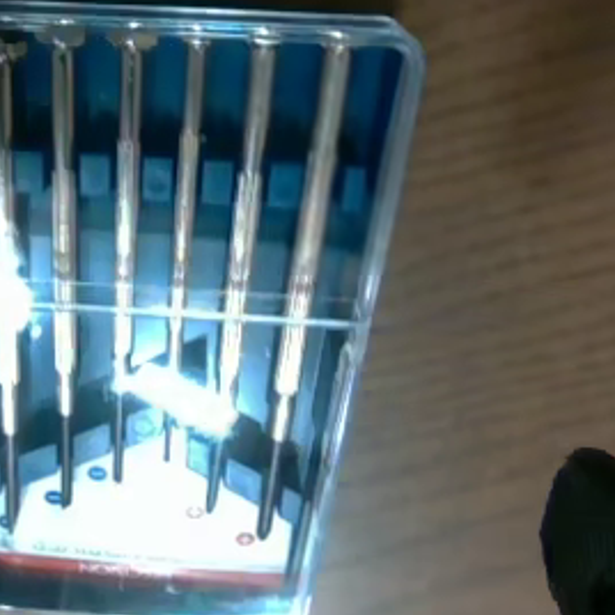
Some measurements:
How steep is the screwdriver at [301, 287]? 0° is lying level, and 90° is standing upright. 1 deg.
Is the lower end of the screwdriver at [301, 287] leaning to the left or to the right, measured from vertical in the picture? To the left.
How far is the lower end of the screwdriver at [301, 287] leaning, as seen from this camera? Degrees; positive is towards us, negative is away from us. -34
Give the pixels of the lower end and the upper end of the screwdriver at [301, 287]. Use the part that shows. [261, 537] and [340, 40]
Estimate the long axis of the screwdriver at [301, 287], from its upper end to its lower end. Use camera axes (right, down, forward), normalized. [-0.14, 0.84, 0.53]
